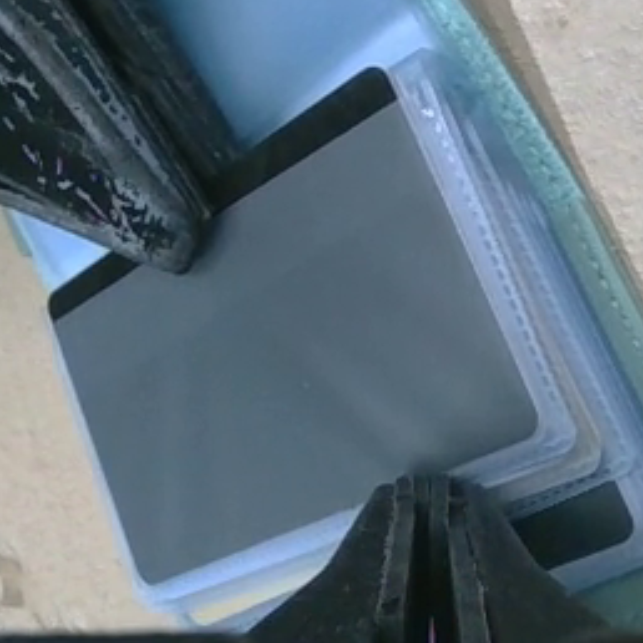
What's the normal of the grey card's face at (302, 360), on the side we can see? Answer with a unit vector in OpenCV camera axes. (-0.60, 0.15, -0.78)
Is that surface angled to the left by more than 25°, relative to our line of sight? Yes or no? Yes
